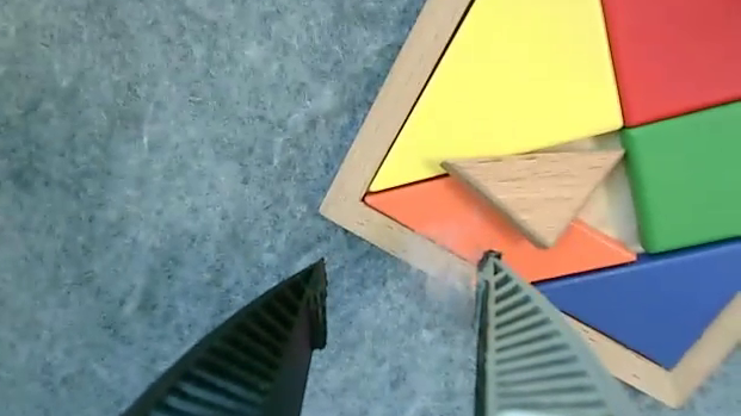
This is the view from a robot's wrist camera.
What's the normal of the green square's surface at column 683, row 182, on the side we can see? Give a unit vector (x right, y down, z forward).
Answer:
(-0.16, 0.30, -0.94)
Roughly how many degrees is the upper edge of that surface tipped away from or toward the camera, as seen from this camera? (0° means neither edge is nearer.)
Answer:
16 degrees toward
